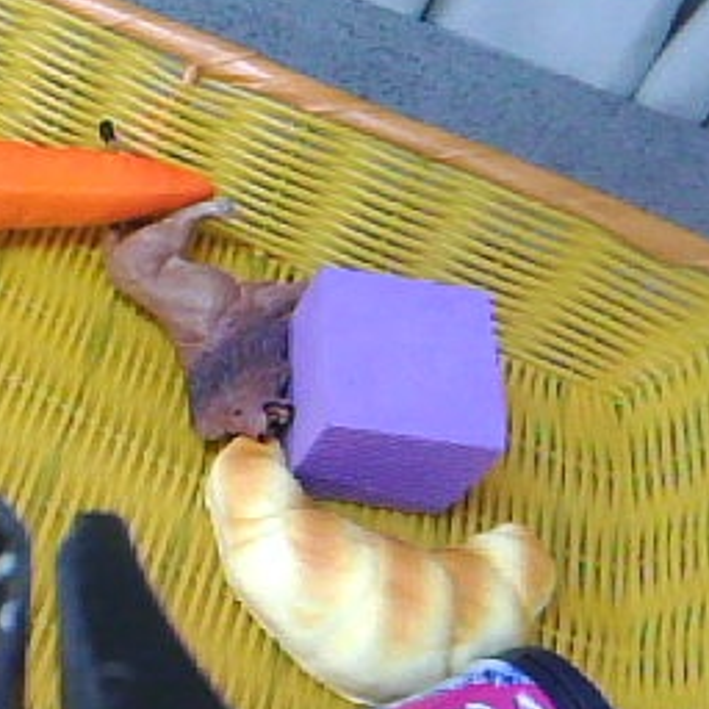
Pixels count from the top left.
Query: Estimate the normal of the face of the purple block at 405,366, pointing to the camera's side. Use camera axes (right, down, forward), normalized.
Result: x=0.31, y=-0.49, z=-0.81
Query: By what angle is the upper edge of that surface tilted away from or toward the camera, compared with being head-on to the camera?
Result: 31° away
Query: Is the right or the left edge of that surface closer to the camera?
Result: left
